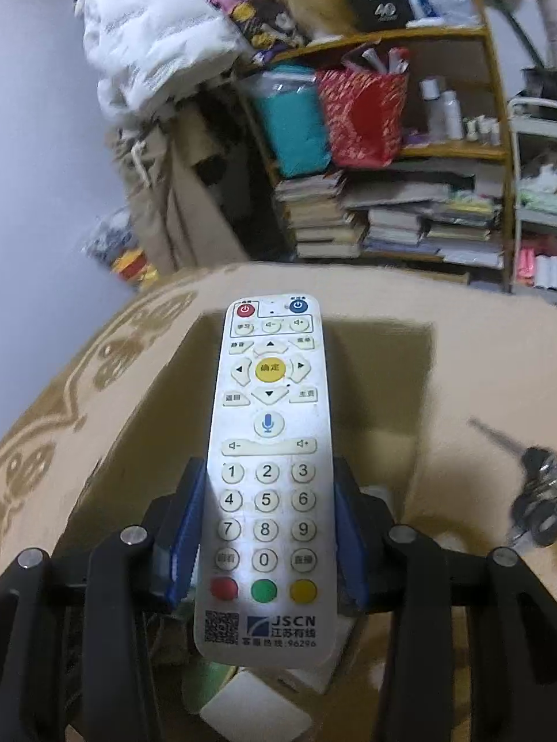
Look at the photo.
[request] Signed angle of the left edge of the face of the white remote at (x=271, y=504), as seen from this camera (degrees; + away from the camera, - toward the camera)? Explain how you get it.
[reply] Normal (right, down, forward): x=-0.04, y=-0.57, z=-0.82
Result: 3
